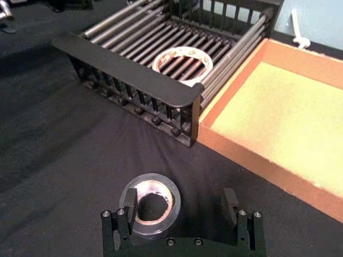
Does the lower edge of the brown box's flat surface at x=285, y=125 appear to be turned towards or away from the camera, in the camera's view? Towards the camera.
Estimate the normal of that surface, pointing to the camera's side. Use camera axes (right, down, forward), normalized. (-0.07, -0.60, -0.80)
